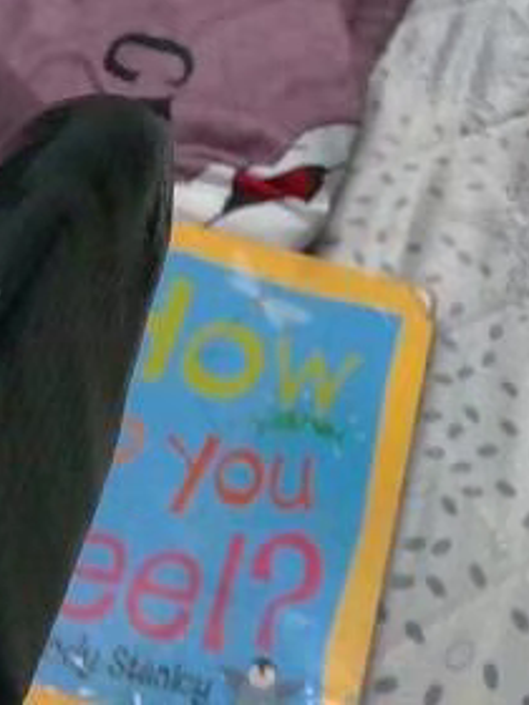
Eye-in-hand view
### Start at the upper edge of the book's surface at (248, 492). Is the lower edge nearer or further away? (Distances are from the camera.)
Nearer

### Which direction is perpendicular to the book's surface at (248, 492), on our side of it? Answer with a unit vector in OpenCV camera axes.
x=0.08, y=-0.46, z=-0.88

